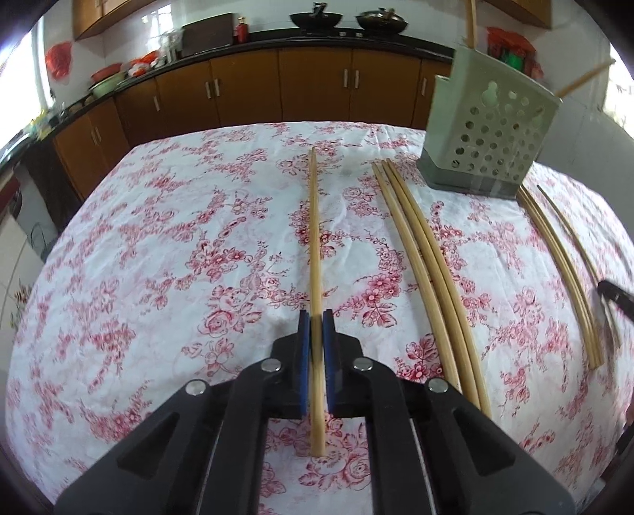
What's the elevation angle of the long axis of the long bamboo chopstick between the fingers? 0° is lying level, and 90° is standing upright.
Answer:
1 degree
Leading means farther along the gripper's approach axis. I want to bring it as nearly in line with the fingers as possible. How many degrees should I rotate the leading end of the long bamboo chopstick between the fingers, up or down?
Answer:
turn it 36 degrees down
